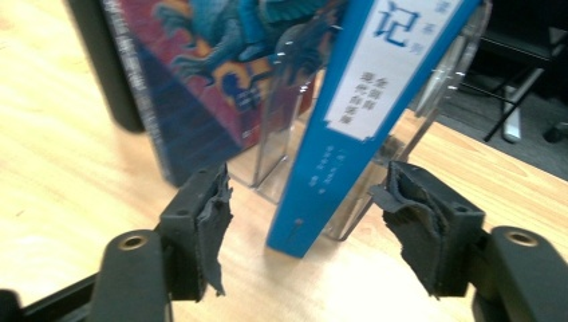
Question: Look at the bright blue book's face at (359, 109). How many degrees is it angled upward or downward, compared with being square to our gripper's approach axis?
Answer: downward by 29°

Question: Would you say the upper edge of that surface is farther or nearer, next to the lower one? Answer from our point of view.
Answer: nearer

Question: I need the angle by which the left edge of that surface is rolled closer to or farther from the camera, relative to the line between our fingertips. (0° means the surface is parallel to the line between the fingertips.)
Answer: farther from the camera by 17°

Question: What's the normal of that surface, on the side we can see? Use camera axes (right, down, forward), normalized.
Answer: x=-0.29, y=0.69, z=-0.66

